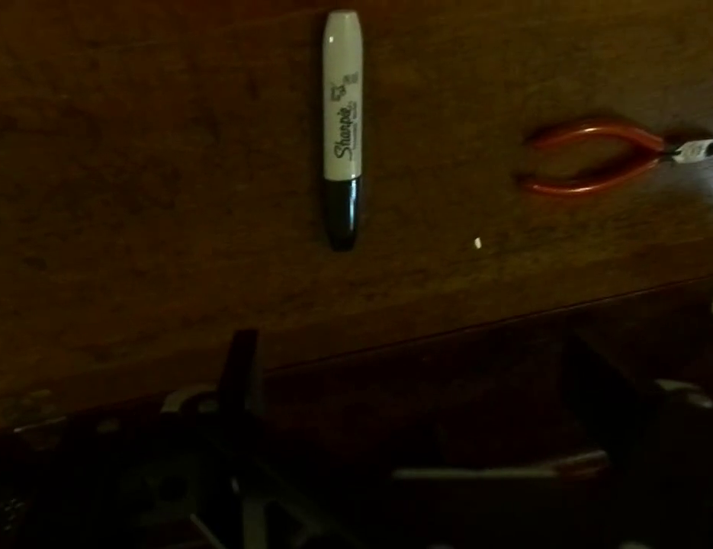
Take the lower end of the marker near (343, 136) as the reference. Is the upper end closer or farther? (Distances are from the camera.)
Closer.

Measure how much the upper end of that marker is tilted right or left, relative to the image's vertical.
0 deg.

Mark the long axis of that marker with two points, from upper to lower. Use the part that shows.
(344, 10) and (342, 250)

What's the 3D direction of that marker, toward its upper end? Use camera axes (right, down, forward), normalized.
(0.02, -0.83, -0.55)

